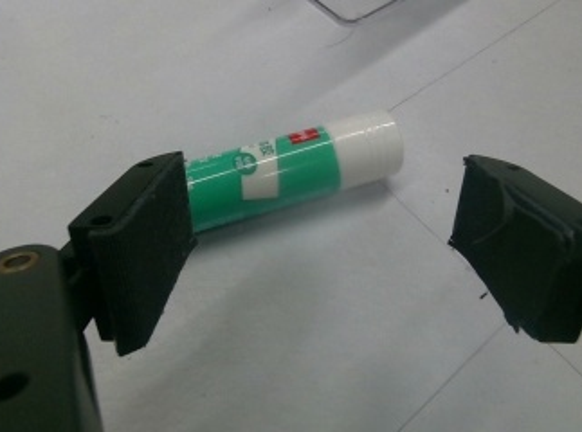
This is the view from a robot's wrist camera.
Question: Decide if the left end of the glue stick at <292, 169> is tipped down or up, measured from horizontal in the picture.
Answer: Down

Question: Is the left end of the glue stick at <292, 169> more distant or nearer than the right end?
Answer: Nearer

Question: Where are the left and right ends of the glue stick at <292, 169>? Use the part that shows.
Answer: <185, 202> and <400, 136>

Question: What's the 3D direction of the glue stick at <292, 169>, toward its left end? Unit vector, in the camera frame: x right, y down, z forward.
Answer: [-0.94, 0.31, -0.17]

